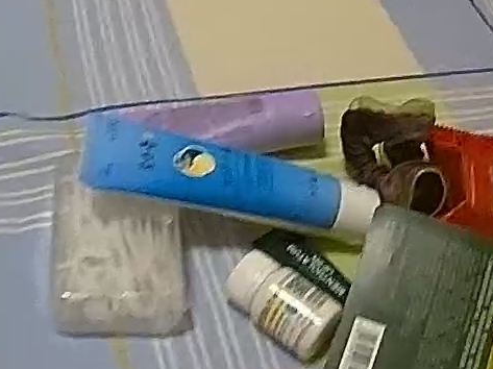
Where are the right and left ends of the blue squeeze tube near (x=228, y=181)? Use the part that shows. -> (x=375, y=218) and (x=81, y=147)
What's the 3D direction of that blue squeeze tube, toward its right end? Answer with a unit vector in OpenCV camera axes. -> x=0.96, y=0.23, z=0.17
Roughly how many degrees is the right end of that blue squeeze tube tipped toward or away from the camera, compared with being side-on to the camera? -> 9 deg away.
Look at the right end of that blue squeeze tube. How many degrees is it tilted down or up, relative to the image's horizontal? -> 14 deg down.
